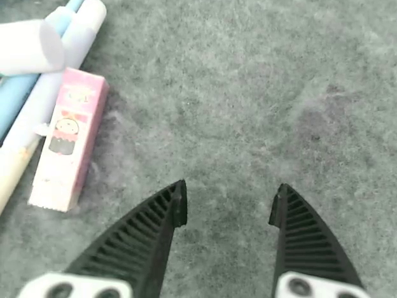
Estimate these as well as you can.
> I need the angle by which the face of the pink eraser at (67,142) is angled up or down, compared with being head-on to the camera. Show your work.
Normal (right, down, forward): x=0.13, y=-0.02, z=-0.99
Result: up by 2°
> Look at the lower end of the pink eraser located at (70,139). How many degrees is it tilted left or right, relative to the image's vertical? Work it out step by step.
Ends: lower (50,209); upper (89,72)
Result: left by 16°
